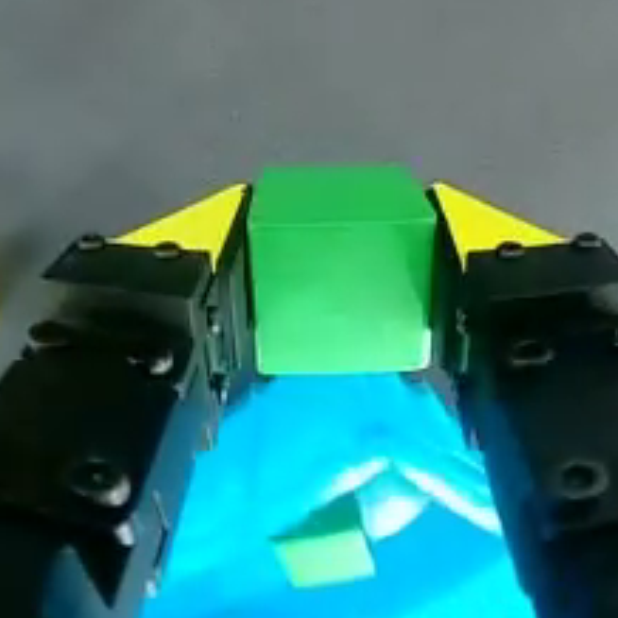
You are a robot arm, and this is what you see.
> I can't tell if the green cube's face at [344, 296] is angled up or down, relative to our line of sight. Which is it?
Down
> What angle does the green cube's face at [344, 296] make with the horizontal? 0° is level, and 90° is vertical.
4°
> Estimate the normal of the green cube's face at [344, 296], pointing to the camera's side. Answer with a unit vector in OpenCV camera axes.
[-0.03, 0.44, -0.90]
